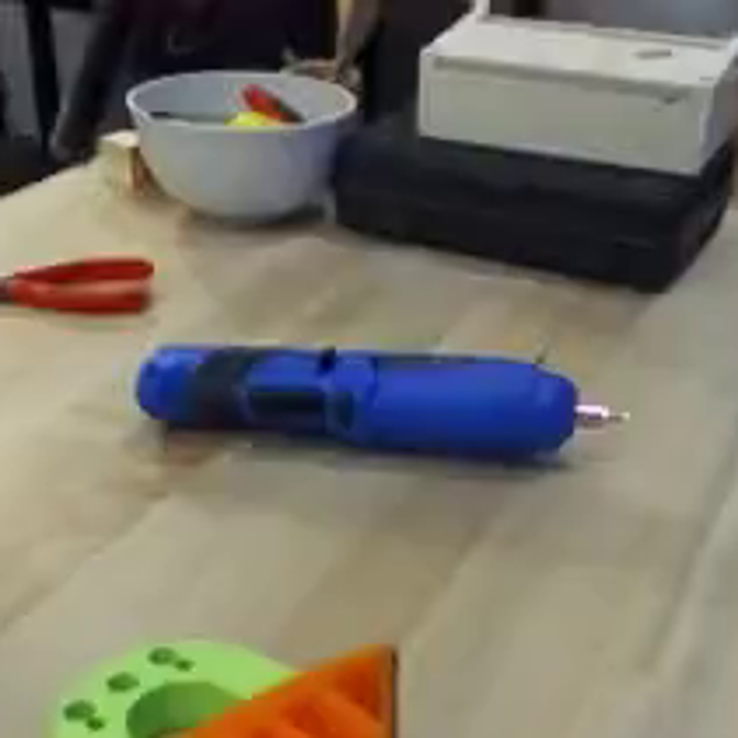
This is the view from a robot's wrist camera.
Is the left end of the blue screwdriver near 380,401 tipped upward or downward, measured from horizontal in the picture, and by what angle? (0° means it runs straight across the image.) 5° upward
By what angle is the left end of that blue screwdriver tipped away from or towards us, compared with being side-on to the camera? 10° away from us
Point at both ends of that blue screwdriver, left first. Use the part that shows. 138,380 and 620,421
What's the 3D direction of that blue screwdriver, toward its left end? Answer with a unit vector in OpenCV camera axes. (-0.98, -0.08, 0.17)
